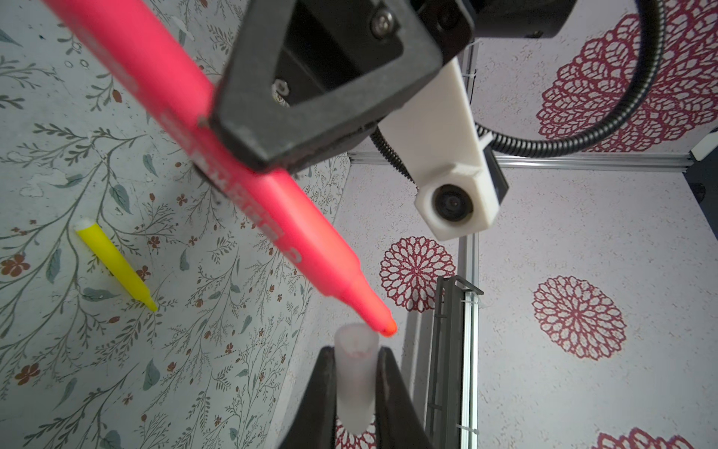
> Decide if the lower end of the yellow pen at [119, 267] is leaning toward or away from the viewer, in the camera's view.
away
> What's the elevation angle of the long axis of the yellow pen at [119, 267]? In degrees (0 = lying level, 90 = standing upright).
1 deg
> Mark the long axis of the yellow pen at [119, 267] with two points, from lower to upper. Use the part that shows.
[157, 310] and [77, 219]
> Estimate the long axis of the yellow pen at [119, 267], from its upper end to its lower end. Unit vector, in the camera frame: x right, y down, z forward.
(0.11, 0.80, 0.60)
